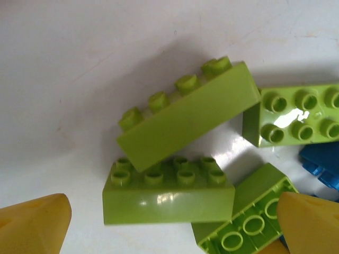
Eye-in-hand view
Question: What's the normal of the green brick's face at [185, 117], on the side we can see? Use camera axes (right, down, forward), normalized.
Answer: [0.09, 0.26, -0.96]

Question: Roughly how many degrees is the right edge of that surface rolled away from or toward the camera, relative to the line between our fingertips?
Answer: Away by 6°

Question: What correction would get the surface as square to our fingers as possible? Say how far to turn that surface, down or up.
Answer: Turn it down by 10°

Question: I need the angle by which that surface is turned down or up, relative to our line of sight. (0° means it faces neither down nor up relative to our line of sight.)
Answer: Down by 13°

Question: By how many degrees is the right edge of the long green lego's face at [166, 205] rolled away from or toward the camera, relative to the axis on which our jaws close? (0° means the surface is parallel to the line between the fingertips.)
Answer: Away by 6°

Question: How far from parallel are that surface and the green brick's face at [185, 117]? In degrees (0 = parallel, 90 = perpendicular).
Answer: 1°

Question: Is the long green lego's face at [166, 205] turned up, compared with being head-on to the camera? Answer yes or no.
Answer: No

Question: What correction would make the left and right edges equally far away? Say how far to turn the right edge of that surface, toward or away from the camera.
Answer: Turn it toward the camera by 6°

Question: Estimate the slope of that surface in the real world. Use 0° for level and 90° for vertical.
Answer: 0°

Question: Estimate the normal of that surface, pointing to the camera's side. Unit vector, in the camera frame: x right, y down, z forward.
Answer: [0.10, 0.27, -0.96]

